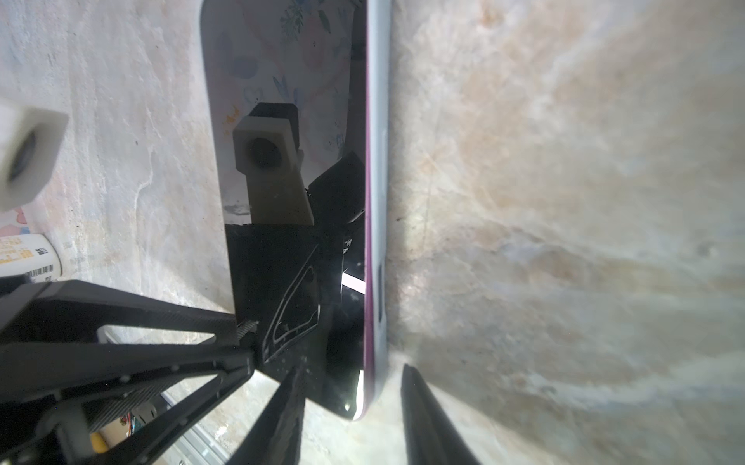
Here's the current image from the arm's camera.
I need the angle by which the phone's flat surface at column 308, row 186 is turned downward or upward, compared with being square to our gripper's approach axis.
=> 13 degrees up
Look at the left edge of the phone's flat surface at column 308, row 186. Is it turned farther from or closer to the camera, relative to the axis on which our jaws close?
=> farther
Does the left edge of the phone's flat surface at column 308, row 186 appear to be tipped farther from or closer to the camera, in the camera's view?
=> farther
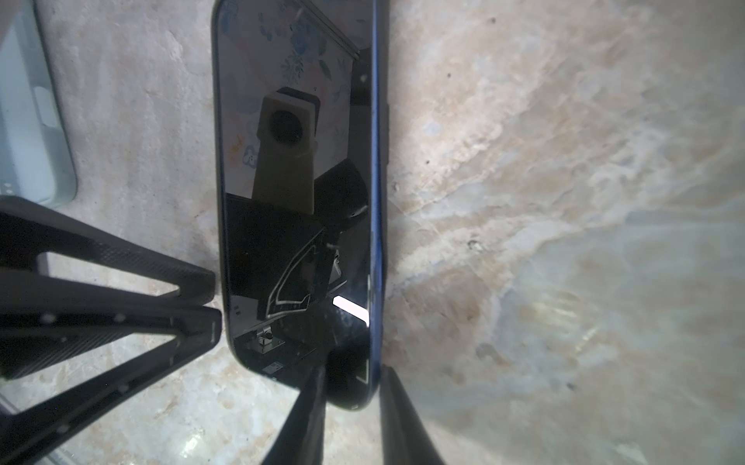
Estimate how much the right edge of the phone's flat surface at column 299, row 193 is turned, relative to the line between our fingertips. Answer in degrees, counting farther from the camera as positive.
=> -19
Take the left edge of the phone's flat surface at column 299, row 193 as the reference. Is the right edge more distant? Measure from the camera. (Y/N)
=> N
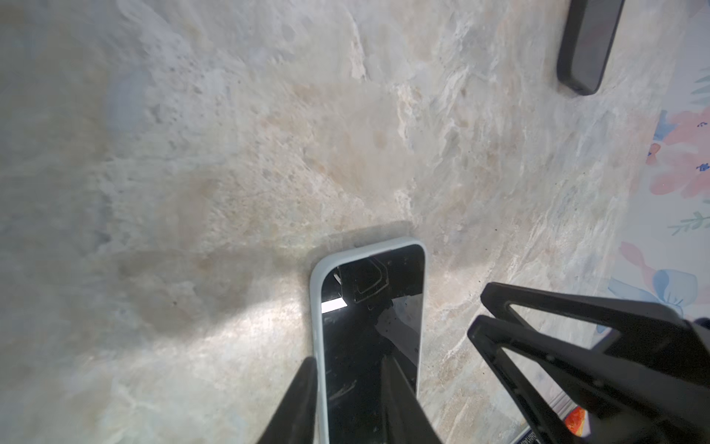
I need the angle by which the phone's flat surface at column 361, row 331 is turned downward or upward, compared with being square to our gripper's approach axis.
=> 13 degrees up
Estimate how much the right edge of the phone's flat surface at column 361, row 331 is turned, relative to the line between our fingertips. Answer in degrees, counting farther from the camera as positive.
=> 29
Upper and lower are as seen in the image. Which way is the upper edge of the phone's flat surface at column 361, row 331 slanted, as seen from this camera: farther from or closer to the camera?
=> closer
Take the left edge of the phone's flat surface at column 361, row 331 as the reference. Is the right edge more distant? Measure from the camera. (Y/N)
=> Y
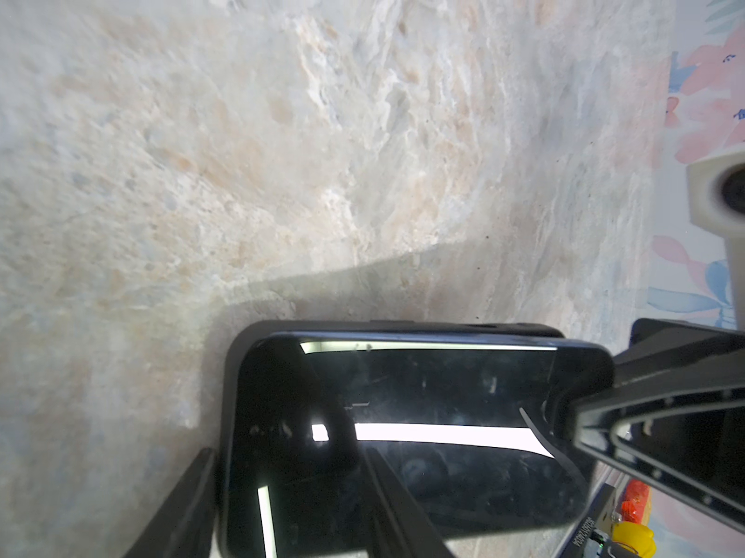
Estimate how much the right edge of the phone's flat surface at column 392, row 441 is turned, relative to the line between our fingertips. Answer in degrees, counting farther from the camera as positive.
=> 14
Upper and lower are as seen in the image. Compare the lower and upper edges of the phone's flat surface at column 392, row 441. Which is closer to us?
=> upper
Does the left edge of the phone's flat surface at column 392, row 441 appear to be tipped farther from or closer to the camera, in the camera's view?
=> closer
